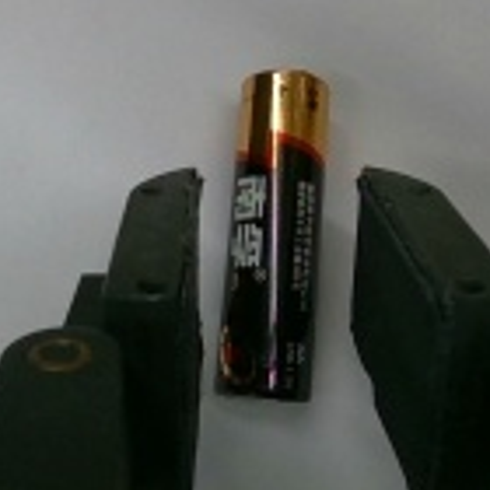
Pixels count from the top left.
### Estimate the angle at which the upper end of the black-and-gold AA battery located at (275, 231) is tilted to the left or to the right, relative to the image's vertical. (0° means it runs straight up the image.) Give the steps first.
Ends: upper (287, 70); lower (262, 396)
Result: 4° right

